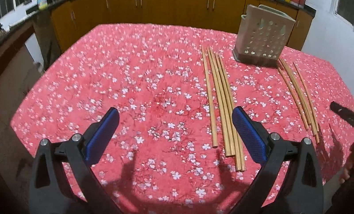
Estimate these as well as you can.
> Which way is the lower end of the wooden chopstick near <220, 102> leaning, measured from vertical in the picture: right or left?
right
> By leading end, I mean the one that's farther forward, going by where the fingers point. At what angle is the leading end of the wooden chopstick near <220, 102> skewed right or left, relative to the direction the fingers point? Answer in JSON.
{"direction": "right", "degrees": 4}
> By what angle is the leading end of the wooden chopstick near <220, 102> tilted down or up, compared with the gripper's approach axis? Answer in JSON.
{"direction": "up", "degrees": 24}
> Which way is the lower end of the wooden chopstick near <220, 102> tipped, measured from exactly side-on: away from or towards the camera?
towards
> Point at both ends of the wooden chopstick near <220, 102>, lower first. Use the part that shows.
<227, 156> and <207, 48>
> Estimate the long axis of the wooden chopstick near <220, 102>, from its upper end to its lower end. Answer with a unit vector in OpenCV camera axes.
x=-0.06, y=0.82, z=-0.57
